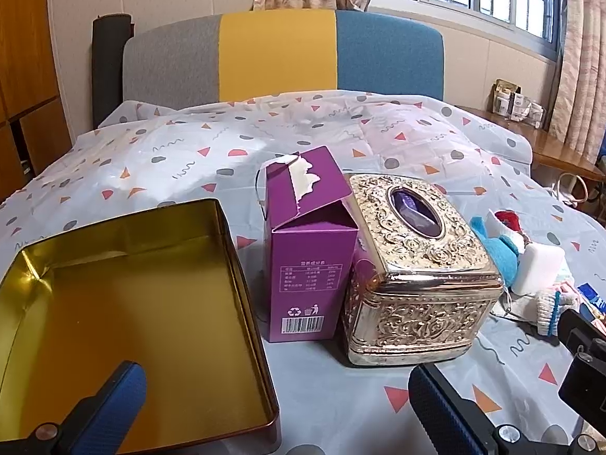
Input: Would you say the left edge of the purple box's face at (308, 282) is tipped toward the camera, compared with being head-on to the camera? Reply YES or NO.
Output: YES
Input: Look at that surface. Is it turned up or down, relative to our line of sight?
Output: Down
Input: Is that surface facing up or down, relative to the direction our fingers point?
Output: Down
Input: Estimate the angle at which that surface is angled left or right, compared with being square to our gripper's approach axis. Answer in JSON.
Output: {"direction": "right", "degrees": 6}
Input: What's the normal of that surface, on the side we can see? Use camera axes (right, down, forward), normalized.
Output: [0.17, 0.54, -0.83]
